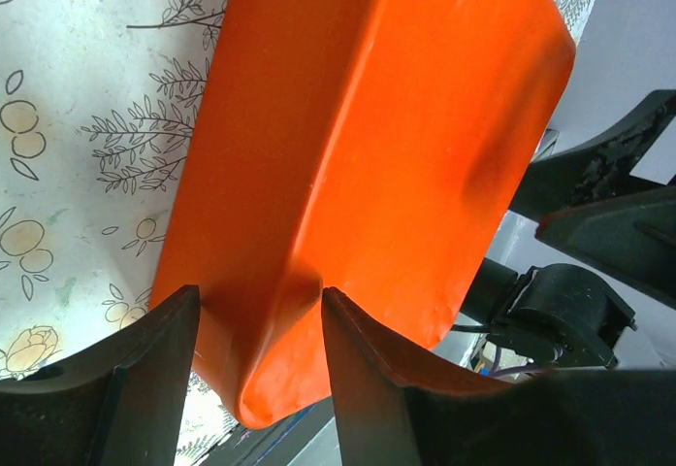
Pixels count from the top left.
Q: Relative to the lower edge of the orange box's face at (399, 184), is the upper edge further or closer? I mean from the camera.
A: closer
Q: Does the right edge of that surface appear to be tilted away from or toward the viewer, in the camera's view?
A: away
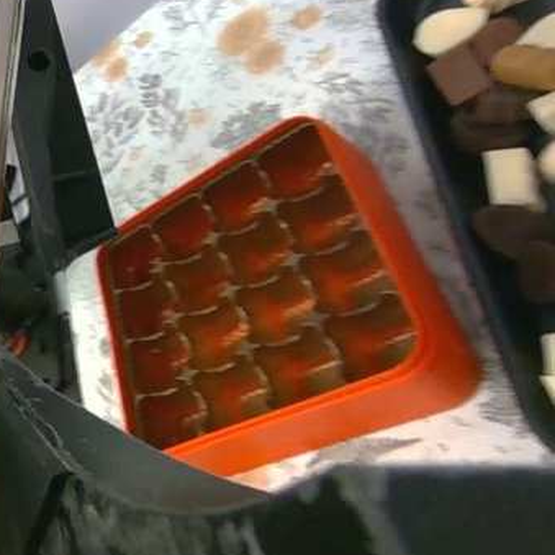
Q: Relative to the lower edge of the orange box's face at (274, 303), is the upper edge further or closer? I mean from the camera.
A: further
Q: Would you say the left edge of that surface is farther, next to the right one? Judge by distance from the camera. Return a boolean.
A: true
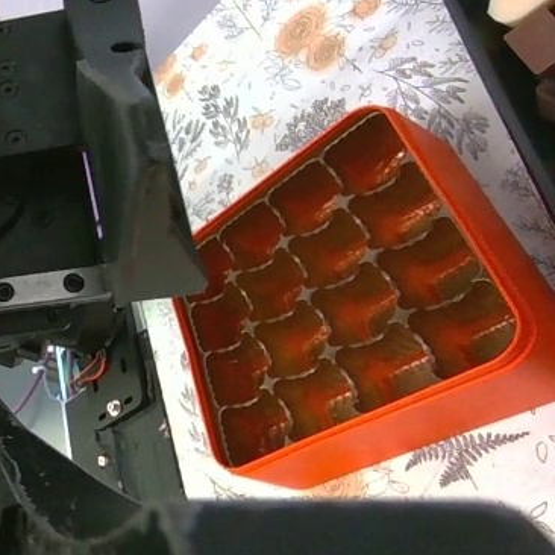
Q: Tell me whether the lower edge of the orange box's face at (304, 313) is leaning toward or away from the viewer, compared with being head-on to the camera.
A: toward
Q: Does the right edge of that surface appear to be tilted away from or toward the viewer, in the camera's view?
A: toward
